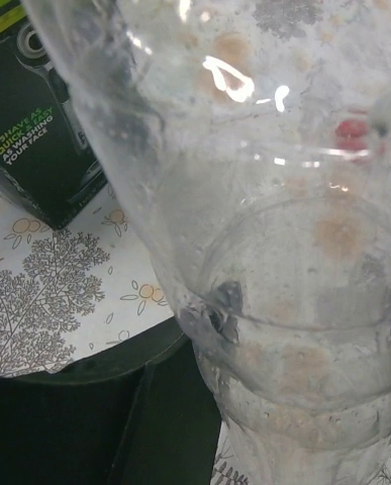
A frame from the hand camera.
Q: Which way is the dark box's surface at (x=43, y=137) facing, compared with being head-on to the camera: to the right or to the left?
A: right
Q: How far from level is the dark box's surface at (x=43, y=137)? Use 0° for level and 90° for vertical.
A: 89°
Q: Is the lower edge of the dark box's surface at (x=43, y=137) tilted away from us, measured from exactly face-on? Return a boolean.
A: true
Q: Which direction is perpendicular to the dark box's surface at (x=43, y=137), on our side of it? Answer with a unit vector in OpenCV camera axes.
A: x=0.83, y=0.50, z=-0.25
